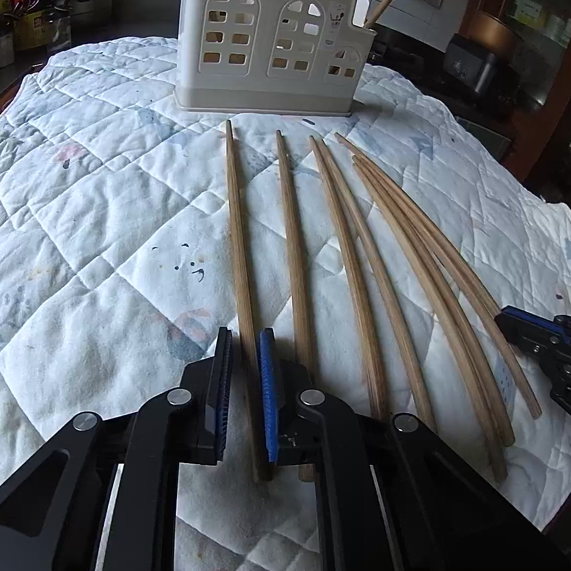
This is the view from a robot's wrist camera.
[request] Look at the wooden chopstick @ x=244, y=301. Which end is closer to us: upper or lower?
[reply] the lower end
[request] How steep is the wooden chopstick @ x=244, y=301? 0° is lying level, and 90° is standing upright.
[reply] 1 deg
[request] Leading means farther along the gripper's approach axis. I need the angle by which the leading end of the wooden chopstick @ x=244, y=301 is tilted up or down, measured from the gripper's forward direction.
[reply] 38 deg up
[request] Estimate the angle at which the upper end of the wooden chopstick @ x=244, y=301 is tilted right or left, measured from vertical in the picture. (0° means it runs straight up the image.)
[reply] 5 deg left
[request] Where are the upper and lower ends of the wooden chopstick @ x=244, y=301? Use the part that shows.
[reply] x=227, y=120 and x=261, y=481
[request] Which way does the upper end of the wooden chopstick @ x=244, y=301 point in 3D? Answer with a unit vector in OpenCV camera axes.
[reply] (-0.16, -0.84, 0.51)
